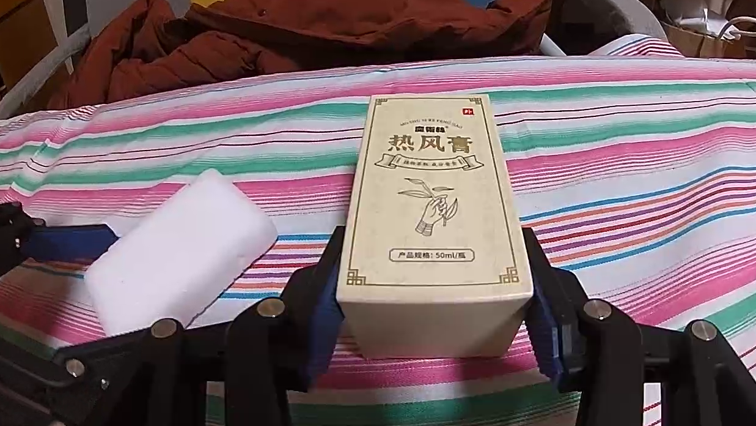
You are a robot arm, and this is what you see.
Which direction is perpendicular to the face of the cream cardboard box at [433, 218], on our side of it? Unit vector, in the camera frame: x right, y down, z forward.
x=-0.10, y=-0.65, z=-0.75
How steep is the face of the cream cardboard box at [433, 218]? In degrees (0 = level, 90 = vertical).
2°
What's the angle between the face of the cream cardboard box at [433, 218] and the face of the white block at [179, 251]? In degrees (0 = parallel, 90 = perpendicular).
5°
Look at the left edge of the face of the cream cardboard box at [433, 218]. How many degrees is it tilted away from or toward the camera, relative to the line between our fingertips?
0°
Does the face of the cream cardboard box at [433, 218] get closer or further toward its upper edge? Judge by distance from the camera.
further
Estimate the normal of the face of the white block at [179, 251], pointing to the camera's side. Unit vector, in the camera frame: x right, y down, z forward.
x=-0.06, y=-0.59, z=-0.81
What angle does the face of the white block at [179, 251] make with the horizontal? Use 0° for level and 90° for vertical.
5°
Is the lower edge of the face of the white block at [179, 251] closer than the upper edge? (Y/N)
Y
